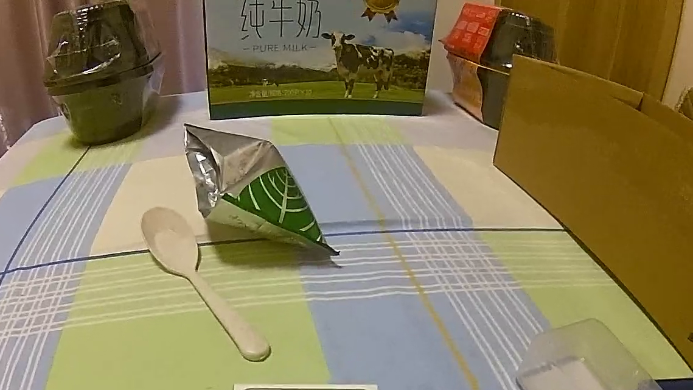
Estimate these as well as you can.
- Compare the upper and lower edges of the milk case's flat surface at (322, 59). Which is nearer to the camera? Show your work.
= Normal (right, down, forward): [0.24, 0.45, -0.86]
Result: the upper edge
